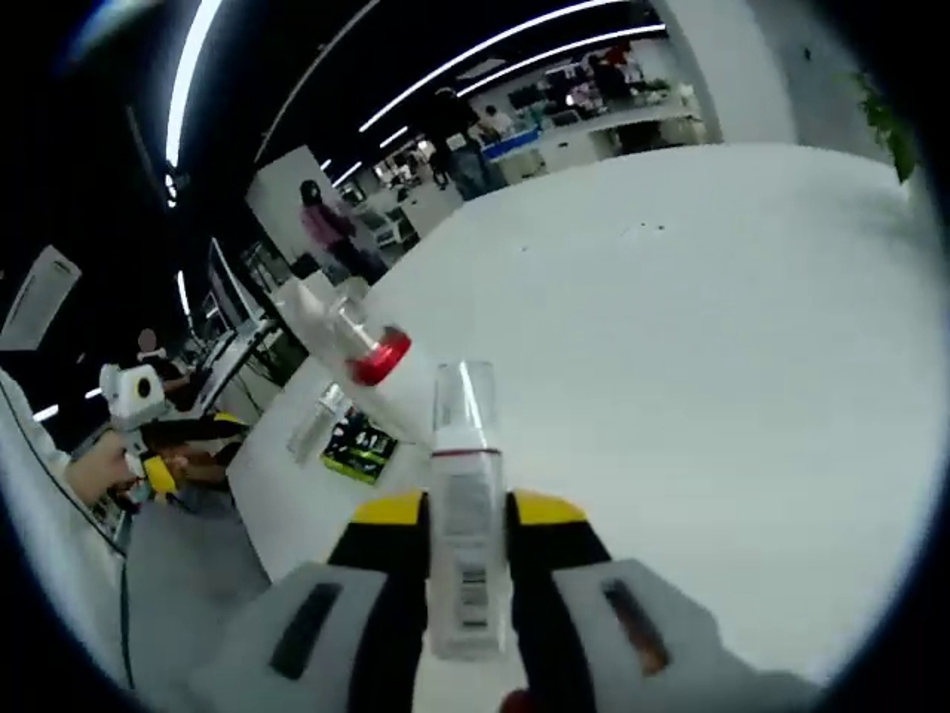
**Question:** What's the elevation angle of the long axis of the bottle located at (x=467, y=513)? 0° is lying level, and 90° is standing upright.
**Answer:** 17 degrees

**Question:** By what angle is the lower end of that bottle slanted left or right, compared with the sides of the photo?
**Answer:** left by 2 degrees

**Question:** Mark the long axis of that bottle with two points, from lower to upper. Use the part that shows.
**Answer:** (x=462, y=659) and (x=472, y=361)

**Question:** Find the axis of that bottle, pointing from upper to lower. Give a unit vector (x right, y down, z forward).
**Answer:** (-0.02, 0.85, -0.52)

